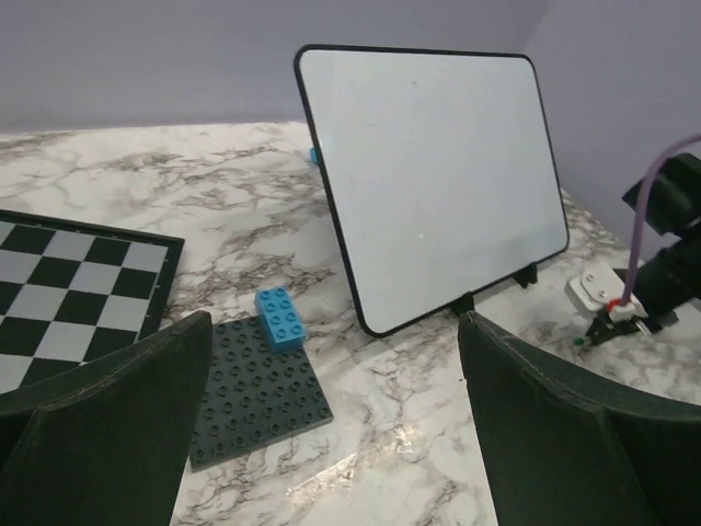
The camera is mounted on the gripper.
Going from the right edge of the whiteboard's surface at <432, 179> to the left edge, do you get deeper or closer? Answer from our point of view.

closer

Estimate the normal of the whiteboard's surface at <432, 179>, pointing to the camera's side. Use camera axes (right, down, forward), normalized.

x=0.56, y=-0.07, z=-0.82

